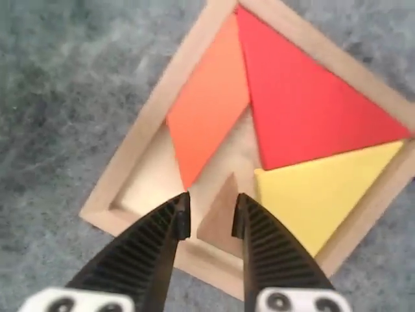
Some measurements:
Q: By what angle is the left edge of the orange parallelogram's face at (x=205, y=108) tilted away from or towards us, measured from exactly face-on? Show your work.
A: Normal (right, down, forward): (-0.03, 0.19, -0.98)
Result: Away from us by 2 degrees
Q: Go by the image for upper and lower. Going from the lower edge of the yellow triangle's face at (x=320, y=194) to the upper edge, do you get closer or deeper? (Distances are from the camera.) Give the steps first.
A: Normal (right, down, forward): (0.05, 0.24, -0.97)
Result: Closer
